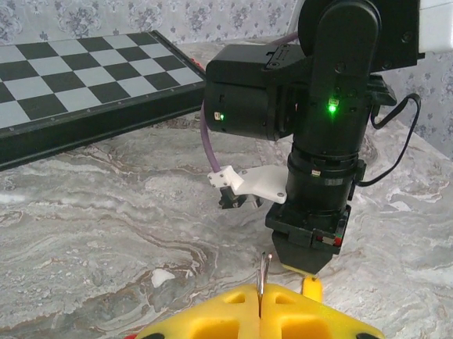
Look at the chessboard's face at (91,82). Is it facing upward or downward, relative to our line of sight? Up.
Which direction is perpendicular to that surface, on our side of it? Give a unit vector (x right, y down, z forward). x=0.20, y=-0.69, z=-0.70
